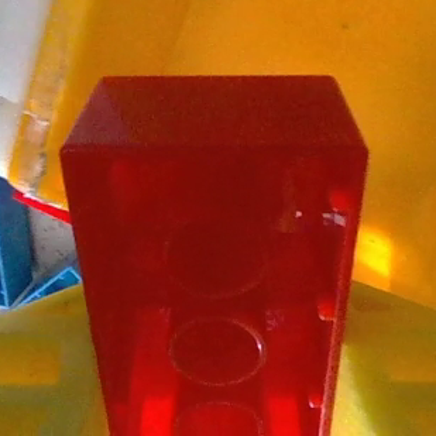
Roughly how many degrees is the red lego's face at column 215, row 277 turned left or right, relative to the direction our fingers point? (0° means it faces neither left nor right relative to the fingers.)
Left by 1°
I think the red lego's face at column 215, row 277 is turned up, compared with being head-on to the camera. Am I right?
No
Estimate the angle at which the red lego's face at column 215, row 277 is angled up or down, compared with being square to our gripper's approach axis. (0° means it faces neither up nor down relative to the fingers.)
Up by 3°
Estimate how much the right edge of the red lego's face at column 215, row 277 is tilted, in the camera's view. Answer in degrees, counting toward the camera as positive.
2
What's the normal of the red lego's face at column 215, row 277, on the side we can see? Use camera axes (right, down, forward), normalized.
[-0.02, 0.57, -0.82]
